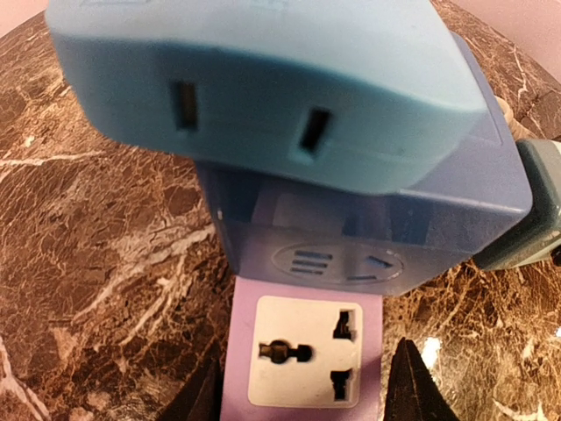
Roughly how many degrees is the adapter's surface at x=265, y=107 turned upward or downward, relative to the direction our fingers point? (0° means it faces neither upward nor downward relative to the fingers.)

Downward by 33°.

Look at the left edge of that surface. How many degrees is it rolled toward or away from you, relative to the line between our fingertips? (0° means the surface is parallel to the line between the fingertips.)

Away from me by 8°.

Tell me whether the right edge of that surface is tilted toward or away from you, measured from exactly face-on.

Toward me.

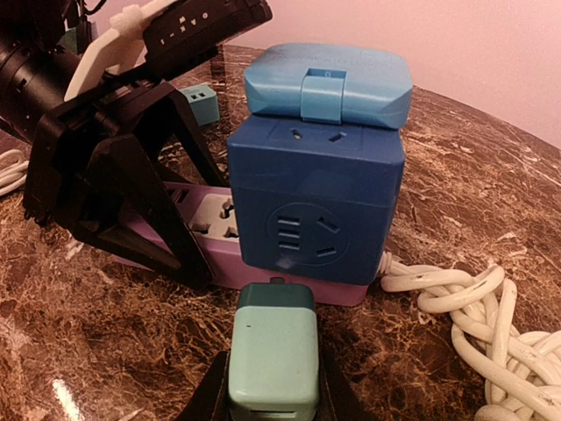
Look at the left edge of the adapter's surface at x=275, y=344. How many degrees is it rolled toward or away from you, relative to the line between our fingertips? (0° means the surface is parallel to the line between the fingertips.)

Toward me by 1°.

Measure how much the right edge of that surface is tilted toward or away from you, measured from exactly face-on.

Away from me by 1°.

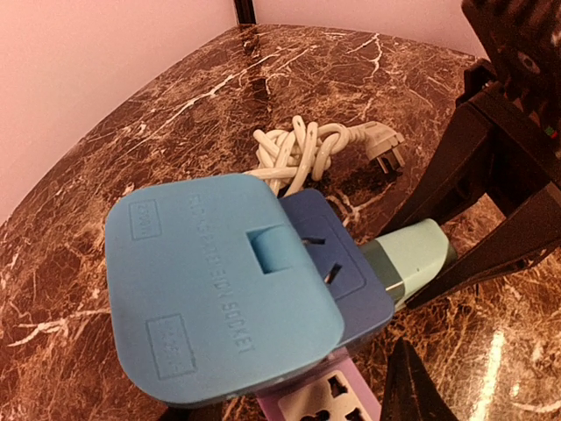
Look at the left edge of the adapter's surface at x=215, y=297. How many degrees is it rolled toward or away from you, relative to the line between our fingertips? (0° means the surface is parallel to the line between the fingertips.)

Toward me by 11°.

